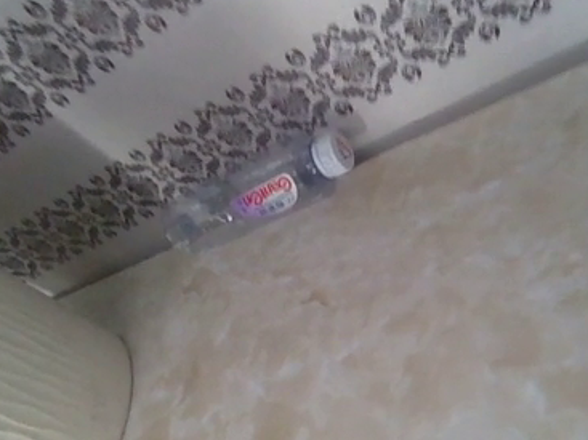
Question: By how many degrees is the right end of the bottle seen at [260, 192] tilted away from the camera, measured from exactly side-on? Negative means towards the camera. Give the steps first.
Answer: Ends: right [351, 147]; left [167, 238]
Axis, left to right (right, down, forward): (0.74, -0.32, -0.59)
Result: -39

